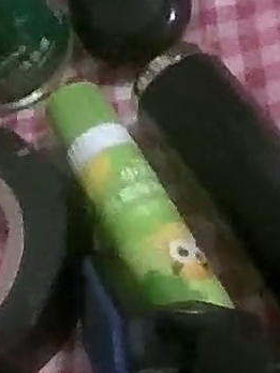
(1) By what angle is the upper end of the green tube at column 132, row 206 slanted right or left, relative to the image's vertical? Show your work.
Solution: Ends: upper column 60, row 88; lower column 204, row 323
Result: left by 32 deg
